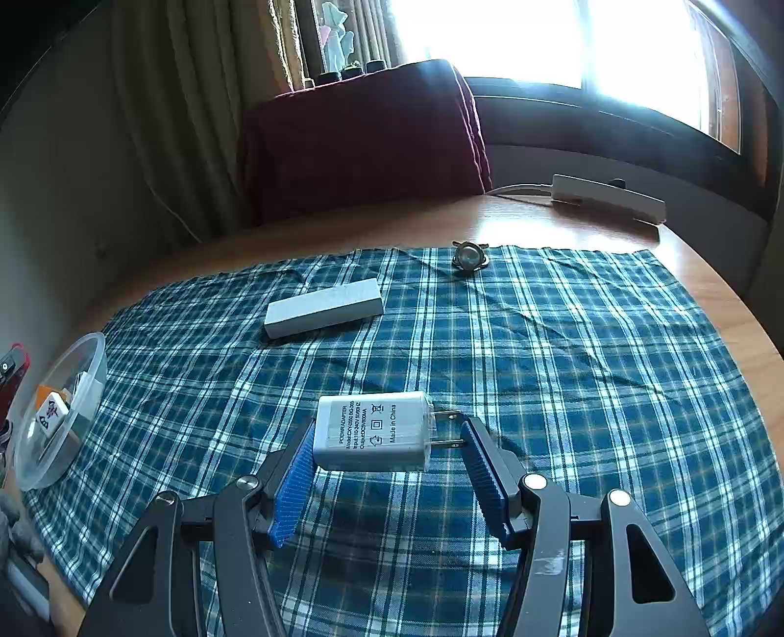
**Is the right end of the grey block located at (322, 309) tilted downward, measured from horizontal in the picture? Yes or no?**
No.

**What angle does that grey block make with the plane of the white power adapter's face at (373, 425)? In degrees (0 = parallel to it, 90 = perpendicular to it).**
0°.

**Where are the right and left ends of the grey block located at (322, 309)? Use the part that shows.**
(381, 295) and (263, 325)

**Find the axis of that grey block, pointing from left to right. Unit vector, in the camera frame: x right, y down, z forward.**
[0.97, -0.22, 0.07]

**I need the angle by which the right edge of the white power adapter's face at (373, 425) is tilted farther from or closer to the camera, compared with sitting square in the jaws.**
6° closer.

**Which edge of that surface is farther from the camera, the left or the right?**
Left.

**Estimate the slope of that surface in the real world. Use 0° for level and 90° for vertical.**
8°.

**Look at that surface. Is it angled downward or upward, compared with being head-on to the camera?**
Up.

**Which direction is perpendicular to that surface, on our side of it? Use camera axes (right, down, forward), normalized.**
[-0.10, -0.69, -0.72]

